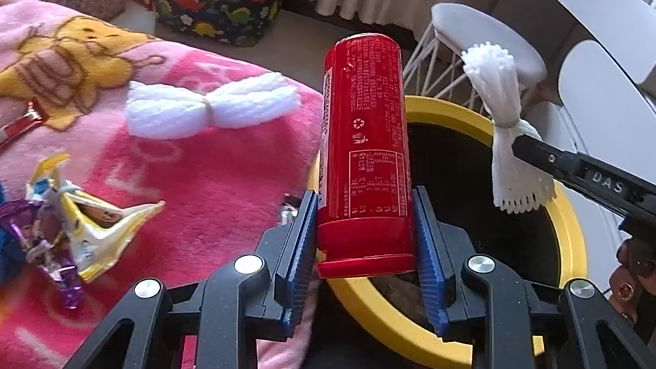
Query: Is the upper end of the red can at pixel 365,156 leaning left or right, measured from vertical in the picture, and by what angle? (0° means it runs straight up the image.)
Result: 0°.
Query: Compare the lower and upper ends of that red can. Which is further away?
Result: Upper.
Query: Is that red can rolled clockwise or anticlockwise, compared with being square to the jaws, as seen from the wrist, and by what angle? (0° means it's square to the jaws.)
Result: 0°.
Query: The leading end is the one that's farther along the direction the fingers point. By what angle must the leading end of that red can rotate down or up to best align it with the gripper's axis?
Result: Turn it down by 53°.
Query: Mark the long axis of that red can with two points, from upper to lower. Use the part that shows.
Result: 364,34 and 366,278
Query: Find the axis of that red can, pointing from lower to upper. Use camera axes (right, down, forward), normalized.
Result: (0.02, -0.98, 0.19)
